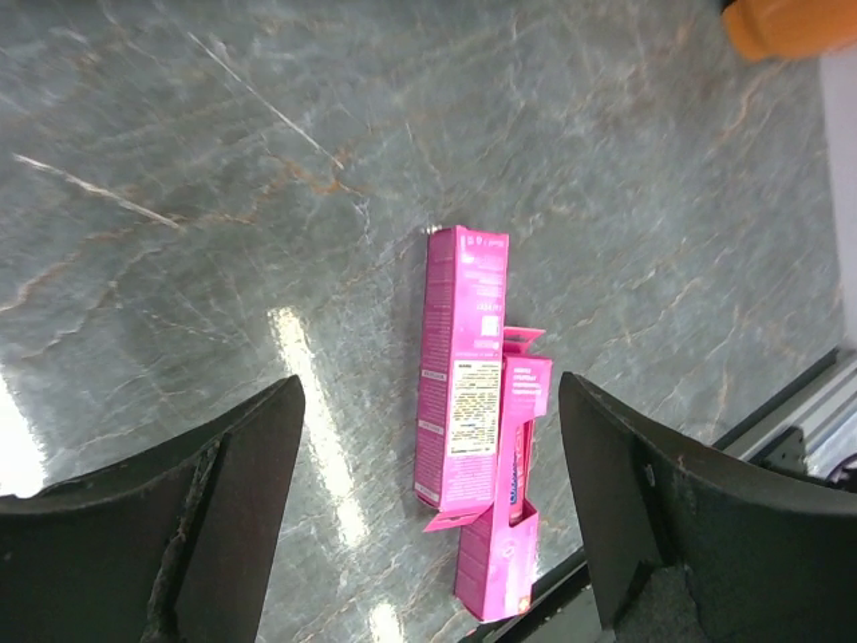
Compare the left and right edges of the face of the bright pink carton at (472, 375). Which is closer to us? the left edge
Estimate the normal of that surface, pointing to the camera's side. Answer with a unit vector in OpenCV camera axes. x=0.50, y=0.03, z=-0.86
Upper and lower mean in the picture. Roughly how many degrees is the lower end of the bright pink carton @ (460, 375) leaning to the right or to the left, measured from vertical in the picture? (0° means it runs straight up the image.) to the left by 5 degrees
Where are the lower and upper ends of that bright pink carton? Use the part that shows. (448, 531) and (472, 227)
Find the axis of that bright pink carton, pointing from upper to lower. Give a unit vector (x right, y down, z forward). x=-0.08, y=1.00, z=0.01
